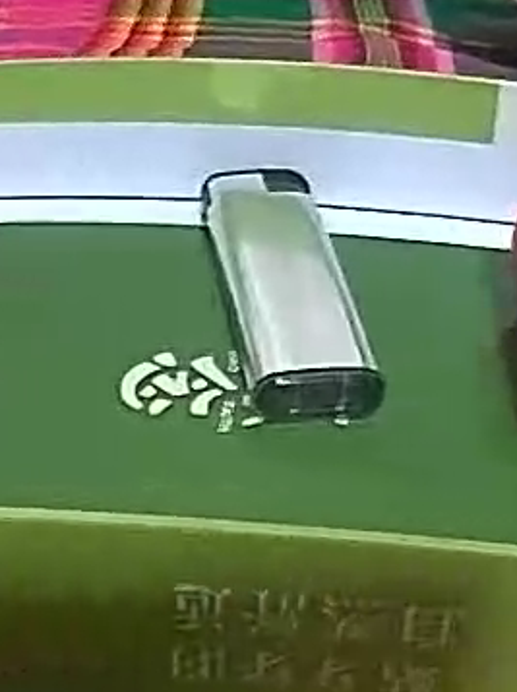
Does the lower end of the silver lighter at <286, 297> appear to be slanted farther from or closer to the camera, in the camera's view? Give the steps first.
Ends: lower <324, 429>; upper <247, 166>
Axis, upper to lower (right, down, forward): x=0.14, y=0.59, z=-0.80
Result: Closer to the camera.

